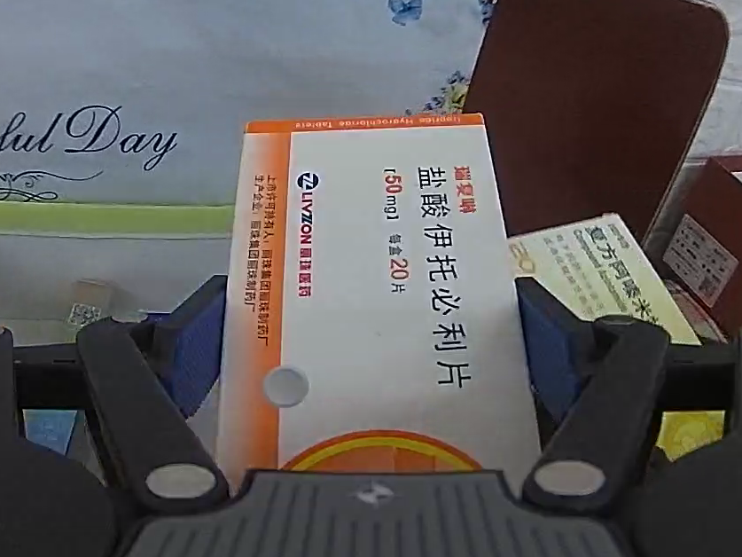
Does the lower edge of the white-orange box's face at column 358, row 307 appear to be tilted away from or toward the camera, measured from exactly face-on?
Toward the camera
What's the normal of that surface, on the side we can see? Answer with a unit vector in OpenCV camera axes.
(0.01, -0.47, -0.88)
